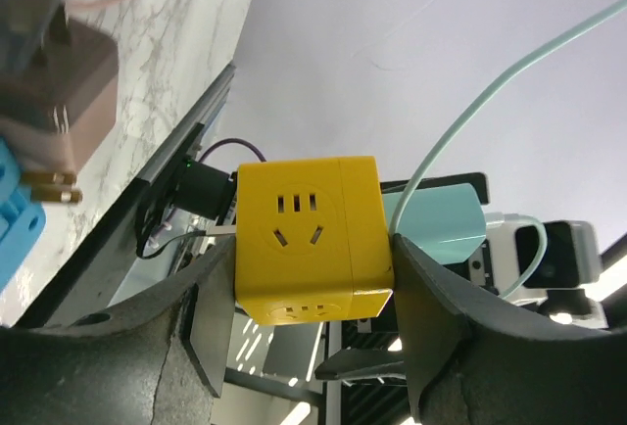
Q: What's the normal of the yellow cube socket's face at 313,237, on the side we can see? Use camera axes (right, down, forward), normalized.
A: [0.00, -0.44, -0.90]
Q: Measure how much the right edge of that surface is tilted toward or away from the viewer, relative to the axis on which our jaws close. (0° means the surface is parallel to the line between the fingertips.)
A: 1° away from the viewer
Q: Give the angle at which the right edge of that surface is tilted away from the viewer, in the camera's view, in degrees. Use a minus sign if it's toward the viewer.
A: 0
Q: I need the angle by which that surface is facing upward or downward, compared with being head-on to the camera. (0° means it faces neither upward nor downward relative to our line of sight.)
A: 22° upward
